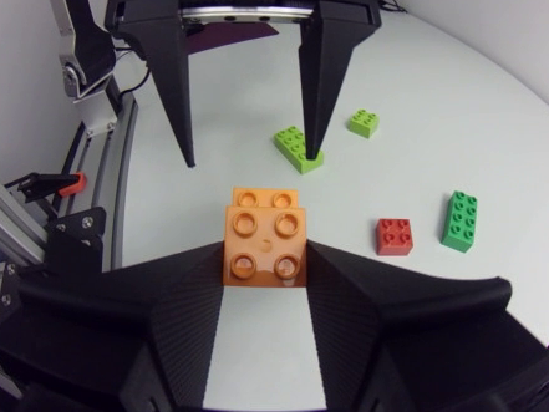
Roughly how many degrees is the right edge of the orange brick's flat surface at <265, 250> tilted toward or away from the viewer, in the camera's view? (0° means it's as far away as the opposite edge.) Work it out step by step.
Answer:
Normal (right, down, forward): (0.06, -0.21, -0.98)
Result: away from the viewer by 1 degree
